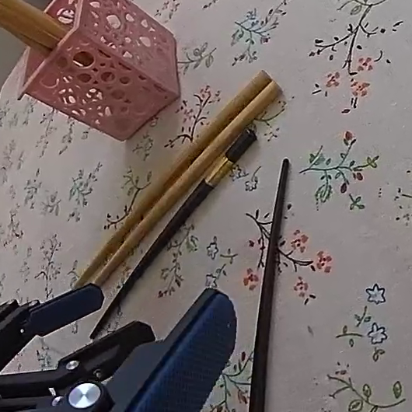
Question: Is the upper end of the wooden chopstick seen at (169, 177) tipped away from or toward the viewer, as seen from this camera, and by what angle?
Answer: Toward by 27 deg

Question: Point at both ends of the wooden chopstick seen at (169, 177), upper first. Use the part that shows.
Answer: (267, 75) and (79, 285)

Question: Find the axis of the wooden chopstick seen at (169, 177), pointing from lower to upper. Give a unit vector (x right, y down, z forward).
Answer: x=0.65, y=-0.65, z=-0.40

